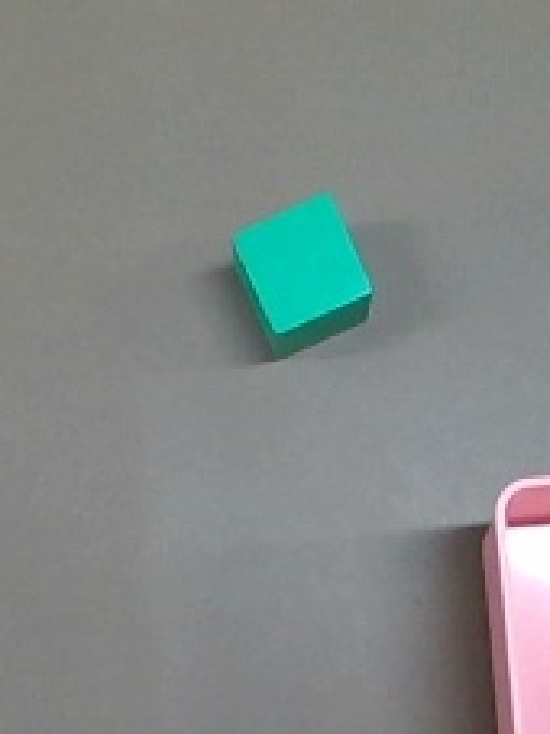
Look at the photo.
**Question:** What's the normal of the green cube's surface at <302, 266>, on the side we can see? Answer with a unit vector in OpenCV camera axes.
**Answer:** [-0.12, -0.03, -0.99]

